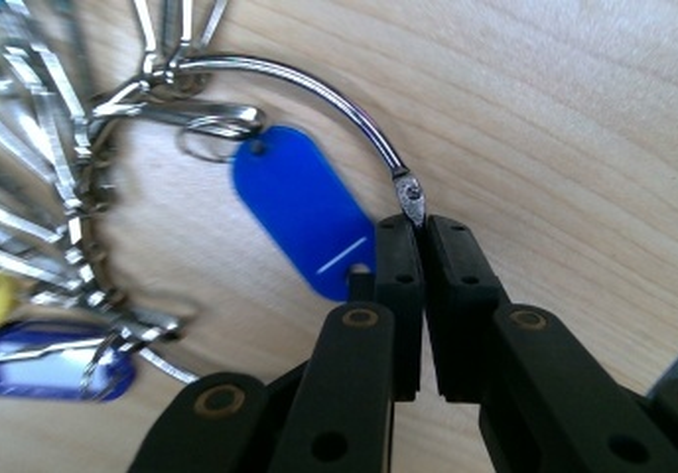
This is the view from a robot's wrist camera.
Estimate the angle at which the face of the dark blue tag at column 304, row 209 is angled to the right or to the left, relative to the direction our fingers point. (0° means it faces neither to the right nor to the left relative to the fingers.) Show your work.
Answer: Normal (right, down, forward): x=-0.03, y=0.35, z=-0.94
Fingers: x=0.09, y=-0.29, z=0.95
Result: Right by 4 degrees
